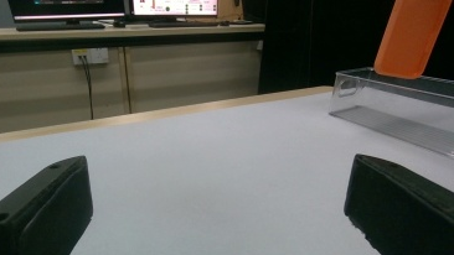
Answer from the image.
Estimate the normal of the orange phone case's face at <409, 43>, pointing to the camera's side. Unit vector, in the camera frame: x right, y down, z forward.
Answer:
[-0.34, 0.27, -0.90]
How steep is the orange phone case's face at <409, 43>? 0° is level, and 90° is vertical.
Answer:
85 degrees
